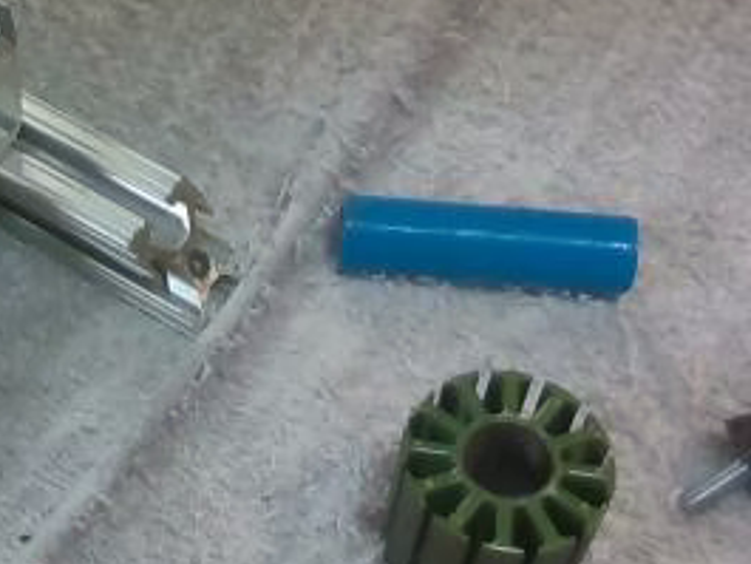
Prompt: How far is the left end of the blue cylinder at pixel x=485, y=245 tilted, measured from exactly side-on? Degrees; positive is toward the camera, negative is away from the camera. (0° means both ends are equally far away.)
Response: 5

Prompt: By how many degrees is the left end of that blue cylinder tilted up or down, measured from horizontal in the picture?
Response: 6 degrees up

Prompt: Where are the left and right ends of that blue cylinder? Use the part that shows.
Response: x=341, y=229 and x=637, y=261

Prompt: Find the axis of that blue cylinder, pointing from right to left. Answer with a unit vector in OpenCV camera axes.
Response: [-0.99, -0.12, -0.04]

